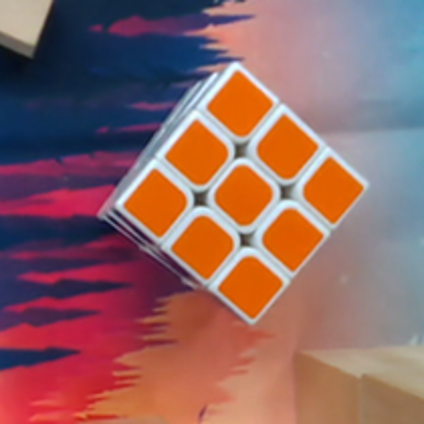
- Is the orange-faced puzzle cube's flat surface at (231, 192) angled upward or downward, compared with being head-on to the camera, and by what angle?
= 2 degrees upward.
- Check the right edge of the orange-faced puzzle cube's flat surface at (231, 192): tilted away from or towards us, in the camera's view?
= Away from us.
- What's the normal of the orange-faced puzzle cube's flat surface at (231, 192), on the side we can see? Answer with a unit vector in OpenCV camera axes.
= x=0.22, y=-0.01, z=-0.98
